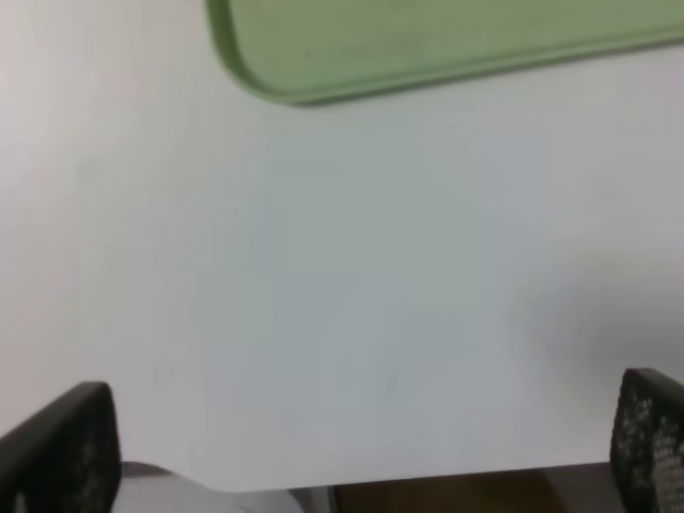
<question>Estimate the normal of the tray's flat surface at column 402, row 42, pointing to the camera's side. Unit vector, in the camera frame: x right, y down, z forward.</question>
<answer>x=-0.04, y=0.24, z=-0.97</answer>
